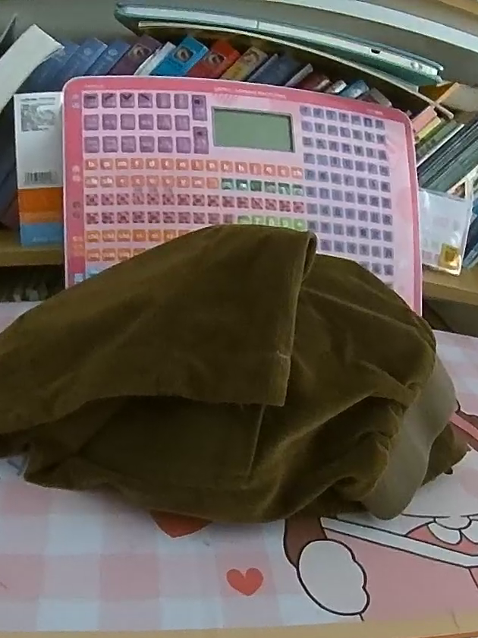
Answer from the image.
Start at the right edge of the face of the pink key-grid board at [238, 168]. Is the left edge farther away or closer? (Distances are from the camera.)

Closer

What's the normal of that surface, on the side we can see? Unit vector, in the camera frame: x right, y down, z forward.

x=0.24, y=-0.01, z=-0.97

